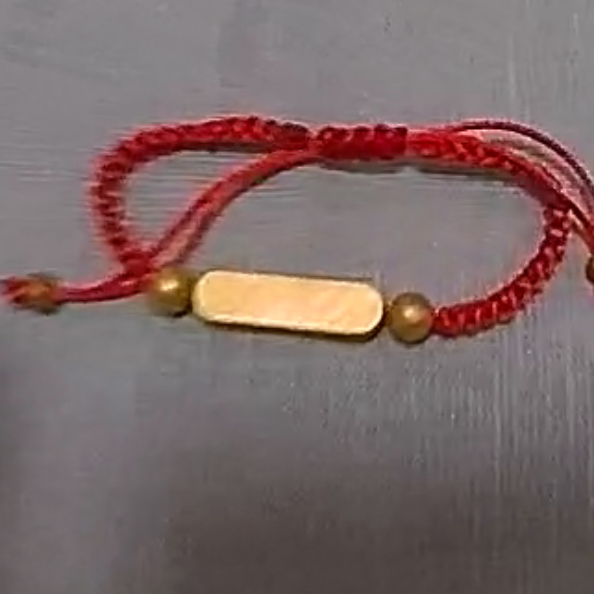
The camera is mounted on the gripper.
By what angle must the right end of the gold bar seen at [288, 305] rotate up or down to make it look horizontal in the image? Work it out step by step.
Ends: right [384, 314]; left [192, 293]
Result: Turn it up by 6°.
